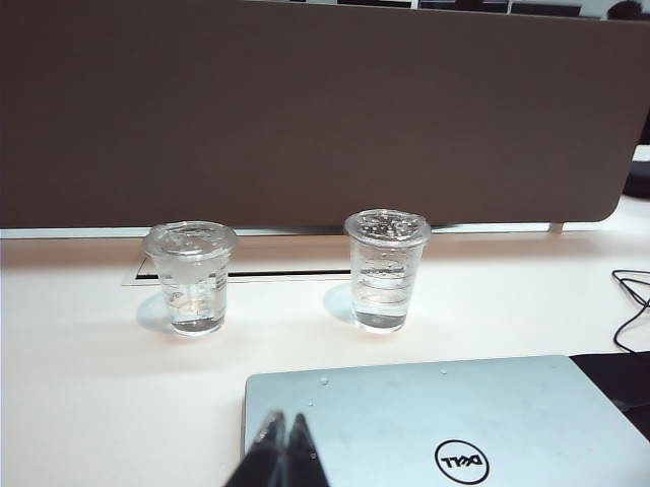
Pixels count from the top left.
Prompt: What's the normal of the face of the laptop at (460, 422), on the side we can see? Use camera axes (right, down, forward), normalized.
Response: x=0.04, y=-0.91, z=-0.41

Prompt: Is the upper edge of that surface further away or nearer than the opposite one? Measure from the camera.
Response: Further away

